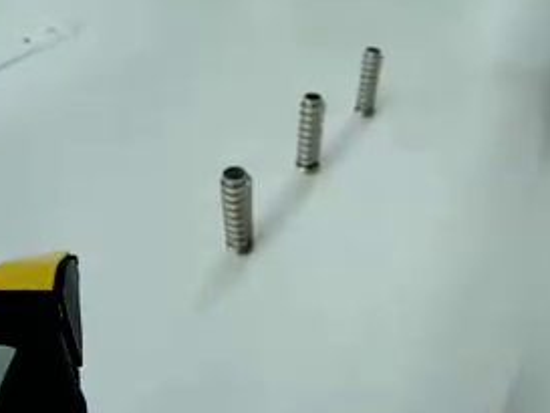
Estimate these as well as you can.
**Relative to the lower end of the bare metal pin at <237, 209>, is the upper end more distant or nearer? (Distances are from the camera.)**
nearer

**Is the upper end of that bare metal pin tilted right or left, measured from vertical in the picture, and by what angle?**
3 deg left

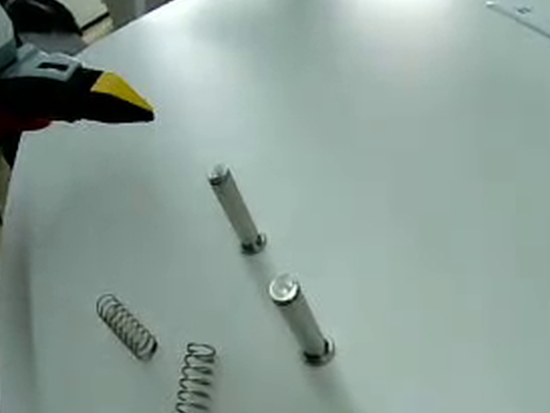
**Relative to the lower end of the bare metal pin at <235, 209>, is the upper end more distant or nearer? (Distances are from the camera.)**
nearer

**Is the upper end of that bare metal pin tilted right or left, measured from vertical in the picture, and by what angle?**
27 deg left

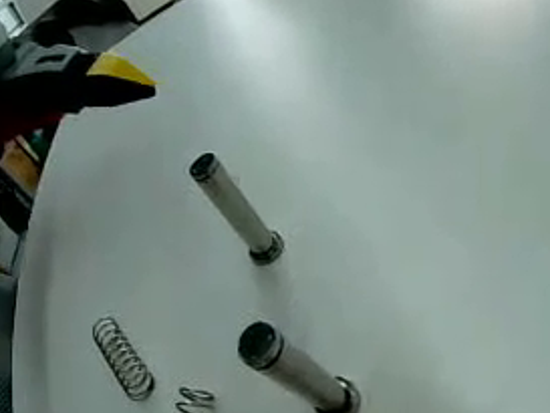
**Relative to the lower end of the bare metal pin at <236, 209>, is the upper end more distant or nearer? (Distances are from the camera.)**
nearer

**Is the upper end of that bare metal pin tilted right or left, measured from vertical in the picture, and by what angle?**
37 deg left

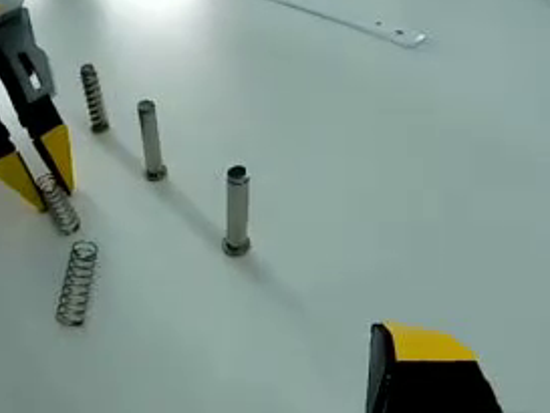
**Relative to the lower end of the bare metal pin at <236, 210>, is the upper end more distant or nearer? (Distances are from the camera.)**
nearer

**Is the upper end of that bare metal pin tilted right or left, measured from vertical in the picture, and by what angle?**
2 deg right

